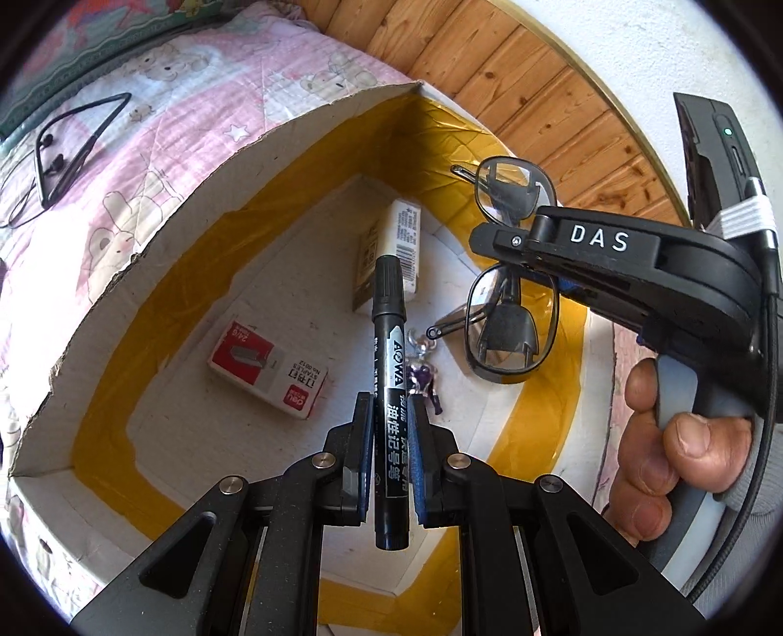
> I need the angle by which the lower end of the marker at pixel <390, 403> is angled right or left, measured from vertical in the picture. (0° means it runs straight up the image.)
Right by 1°
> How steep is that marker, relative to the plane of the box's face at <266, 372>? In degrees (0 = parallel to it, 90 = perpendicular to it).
5°
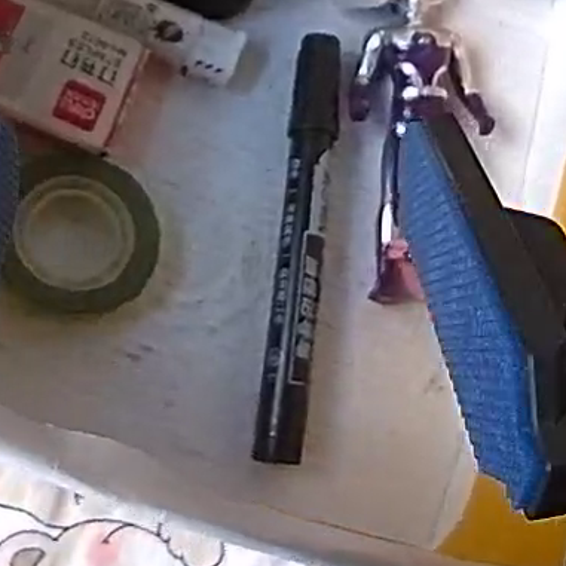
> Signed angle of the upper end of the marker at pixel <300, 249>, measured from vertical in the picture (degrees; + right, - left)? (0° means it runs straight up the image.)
6
